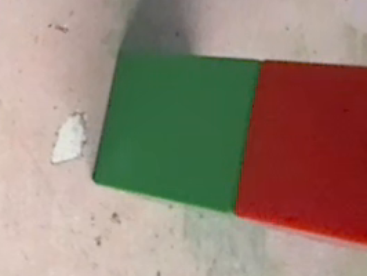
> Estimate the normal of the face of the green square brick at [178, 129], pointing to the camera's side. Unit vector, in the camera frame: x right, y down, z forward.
(-0.60, -0.15, -0.79)
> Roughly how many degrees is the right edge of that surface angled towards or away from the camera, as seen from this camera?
38 degrees towards
